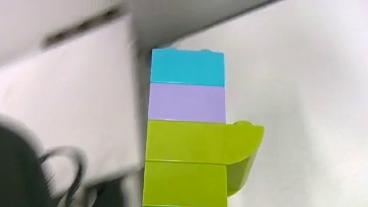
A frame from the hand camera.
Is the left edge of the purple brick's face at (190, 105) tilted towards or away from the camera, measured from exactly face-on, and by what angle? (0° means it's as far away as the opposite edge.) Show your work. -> Normal (right, down, forward): [0.02, -0.65, -0.76]
Result: towards the camera by 2 deg
